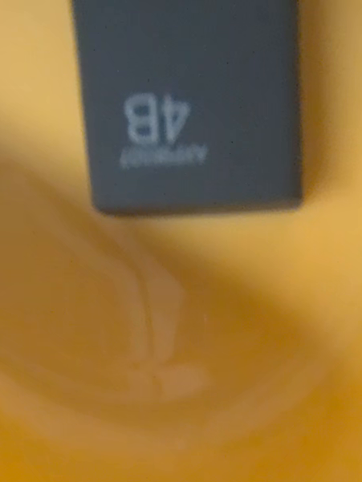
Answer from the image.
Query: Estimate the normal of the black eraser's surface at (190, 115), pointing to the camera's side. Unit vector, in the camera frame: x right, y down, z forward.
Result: (-0.17, -0.05, -0.98)
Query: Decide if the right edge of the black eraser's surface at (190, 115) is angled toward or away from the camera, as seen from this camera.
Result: Toward
